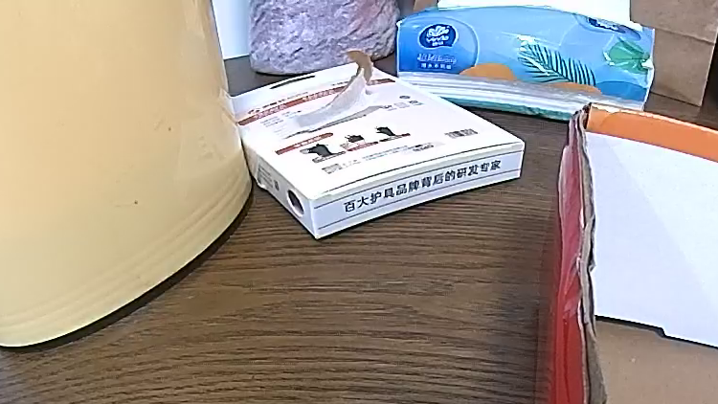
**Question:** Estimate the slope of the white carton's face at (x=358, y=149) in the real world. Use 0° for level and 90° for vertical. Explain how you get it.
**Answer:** Normal (right, down, forward): (-0.09, -0.84, -0.53)
Up: (-0.11, -0.85, -0.51)
Result: 2 degrees

